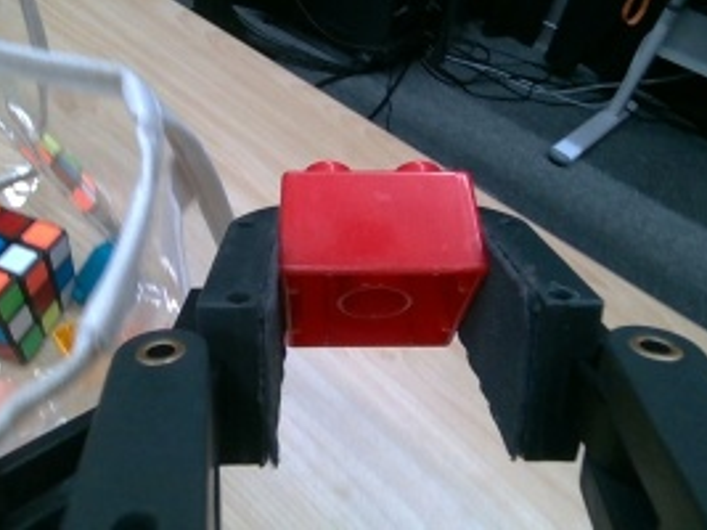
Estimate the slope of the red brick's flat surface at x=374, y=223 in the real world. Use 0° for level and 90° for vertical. 17 degrees.
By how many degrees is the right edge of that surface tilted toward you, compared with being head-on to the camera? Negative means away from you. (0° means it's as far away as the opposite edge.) -5
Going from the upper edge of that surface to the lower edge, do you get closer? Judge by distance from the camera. Yes.
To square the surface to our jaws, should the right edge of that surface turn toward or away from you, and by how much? Turn it away from me by 1 degree.
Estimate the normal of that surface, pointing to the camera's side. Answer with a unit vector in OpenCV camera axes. (0.04, -0.43, -0.90)
